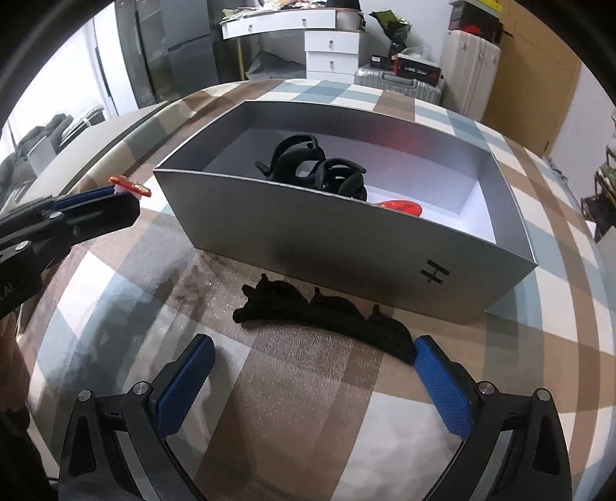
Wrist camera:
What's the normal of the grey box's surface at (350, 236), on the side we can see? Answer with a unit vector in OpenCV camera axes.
x=-0.32, y=0.75, z=-0.58
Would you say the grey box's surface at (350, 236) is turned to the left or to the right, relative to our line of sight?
left
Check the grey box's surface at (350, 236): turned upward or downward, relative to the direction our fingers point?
down
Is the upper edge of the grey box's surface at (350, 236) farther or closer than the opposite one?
closer
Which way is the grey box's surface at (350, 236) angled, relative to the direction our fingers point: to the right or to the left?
left
